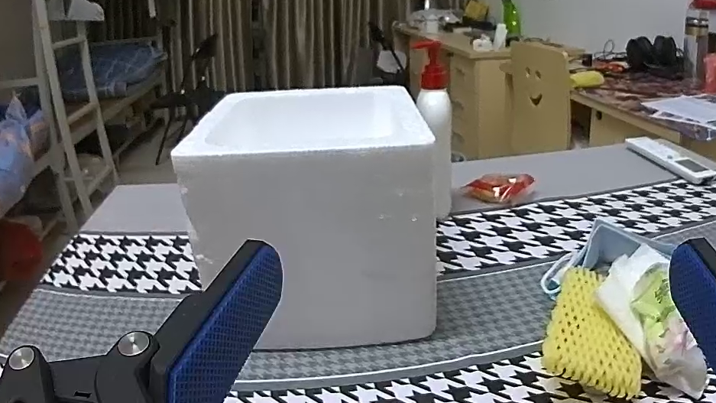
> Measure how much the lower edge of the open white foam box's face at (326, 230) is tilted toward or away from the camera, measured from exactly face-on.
Away by 29 degrees.
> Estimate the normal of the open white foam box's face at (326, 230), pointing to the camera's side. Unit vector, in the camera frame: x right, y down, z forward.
x=0.04, y=0.43, z=-0.90
